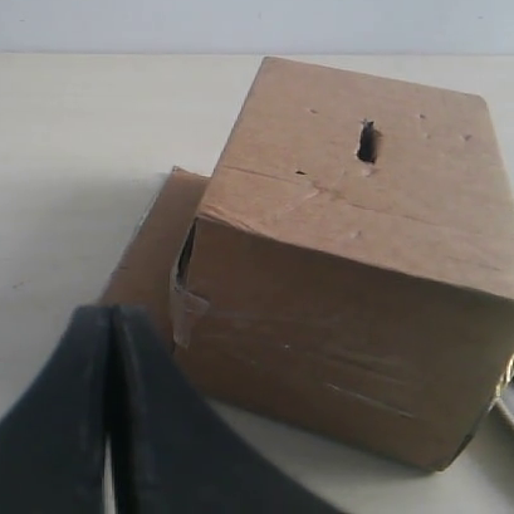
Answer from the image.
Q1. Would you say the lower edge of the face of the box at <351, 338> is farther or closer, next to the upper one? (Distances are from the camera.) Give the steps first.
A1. Normal (right, down, forward): (-0.14, 0.60, -0.79)
Result: farther

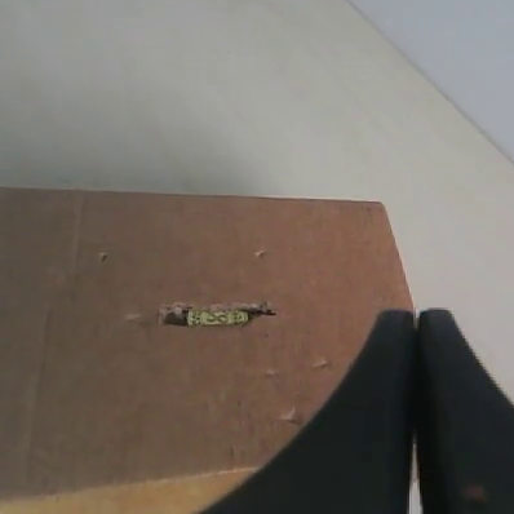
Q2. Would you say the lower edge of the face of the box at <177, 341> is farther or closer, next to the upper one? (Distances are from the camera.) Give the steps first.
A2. Normal (right, down, forward): (0.14, -0.59, -0.80)
Result: closer

